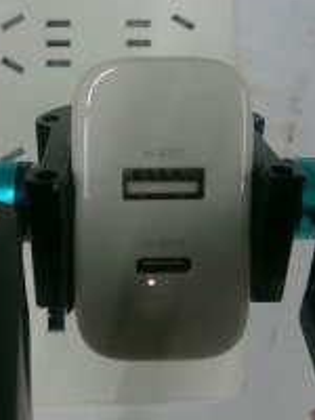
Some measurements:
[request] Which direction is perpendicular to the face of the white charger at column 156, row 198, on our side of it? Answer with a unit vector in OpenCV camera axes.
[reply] x=0.10, y=0.15, z=-0.98
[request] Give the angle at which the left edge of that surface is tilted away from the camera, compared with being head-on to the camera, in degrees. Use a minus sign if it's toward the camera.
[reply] -5
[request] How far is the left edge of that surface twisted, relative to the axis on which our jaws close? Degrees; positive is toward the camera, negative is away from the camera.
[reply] -1
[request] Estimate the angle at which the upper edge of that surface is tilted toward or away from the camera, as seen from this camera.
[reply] 7° toward the camera
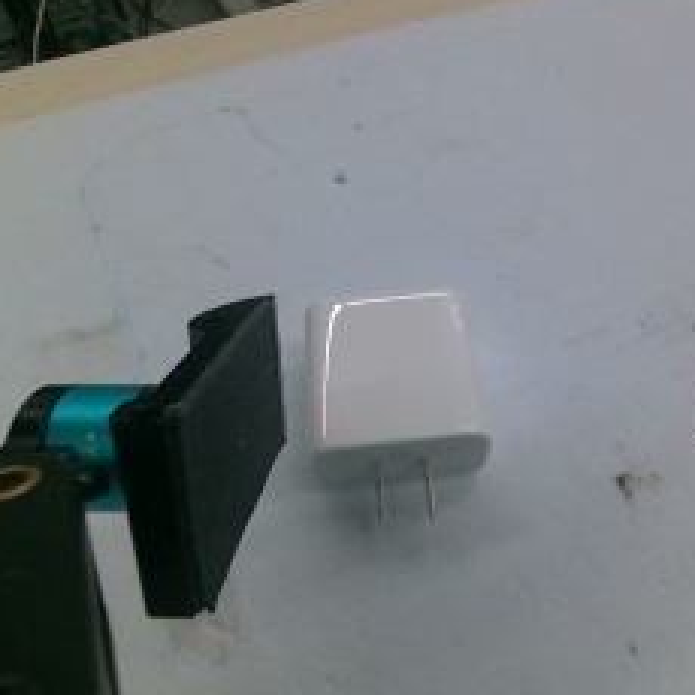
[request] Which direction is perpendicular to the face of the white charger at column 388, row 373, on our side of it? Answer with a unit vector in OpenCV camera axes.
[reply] x=-0.09, y=-0.58, z=-0.81
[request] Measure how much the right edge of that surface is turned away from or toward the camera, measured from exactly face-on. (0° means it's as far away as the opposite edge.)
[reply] 3° toward the camera
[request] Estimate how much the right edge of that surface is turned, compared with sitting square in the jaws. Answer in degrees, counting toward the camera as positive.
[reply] -1
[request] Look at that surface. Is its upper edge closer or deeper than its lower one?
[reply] Deeper
